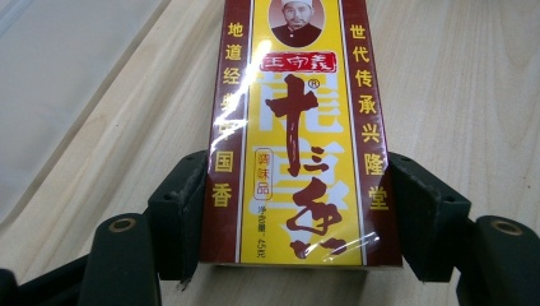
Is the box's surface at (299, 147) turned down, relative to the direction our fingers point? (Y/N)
N
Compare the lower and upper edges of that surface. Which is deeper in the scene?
The upper edge
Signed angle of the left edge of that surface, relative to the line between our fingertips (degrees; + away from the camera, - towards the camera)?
1
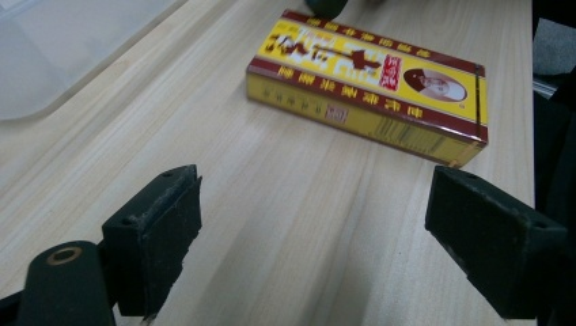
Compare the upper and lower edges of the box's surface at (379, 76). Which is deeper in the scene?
The upper edge
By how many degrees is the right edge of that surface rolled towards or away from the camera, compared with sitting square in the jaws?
Away from the camera by 4 deg
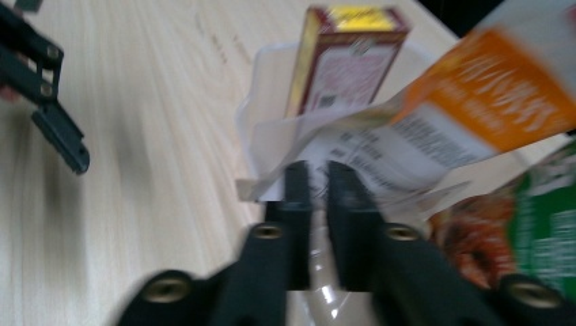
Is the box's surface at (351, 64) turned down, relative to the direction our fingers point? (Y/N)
Y
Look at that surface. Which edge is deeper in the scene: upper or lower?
The lower edge
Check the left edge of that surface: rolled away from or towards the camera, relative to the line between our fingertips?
Towards the camera
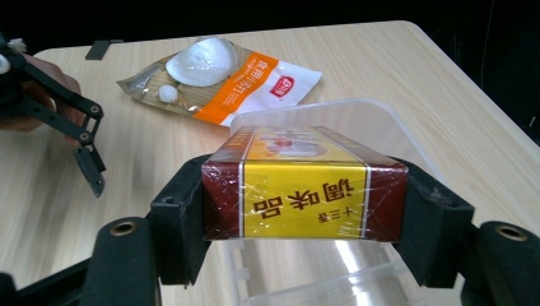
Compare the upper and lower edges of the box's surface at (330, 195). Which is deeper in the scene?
The lower edge
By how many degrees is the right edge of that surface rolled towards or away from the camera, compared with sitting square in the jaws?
Away from the camera by 2 deg
